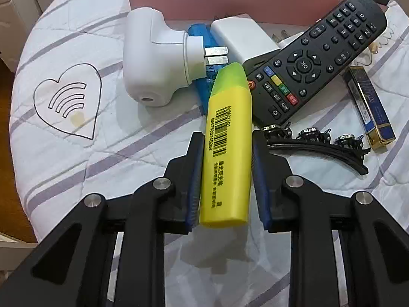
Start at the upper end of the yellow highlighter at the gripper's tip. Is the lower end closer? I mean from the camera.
Yes

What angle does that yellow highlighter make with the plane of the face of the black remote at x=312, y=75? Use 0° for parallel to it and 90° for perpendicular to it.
25 degrees

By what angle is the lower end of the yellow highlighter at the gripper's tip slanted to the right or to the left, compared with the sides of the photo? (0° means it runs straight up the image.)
Left by 3 degrees

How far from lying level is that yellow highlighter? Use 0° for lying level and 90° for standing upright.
8 degrees

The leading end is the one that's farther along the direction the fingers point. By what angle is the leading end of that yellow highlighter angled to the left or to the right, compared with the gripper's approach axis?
Right by 4 degrees

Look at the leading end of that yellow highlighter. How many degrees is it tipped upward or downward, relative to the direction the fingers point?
Up by 31 degrees

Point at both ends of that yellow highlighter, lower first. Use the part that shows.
x=223, y=227 and x=231, y=62

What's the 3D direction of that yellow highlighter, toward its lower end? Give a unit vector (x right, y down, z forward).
[-0.10, 0.90, -0.42]

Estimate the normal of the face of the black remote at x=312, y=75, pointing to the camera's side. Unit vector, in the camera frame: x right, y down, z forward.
[-0.28, -0.01, -0.96]

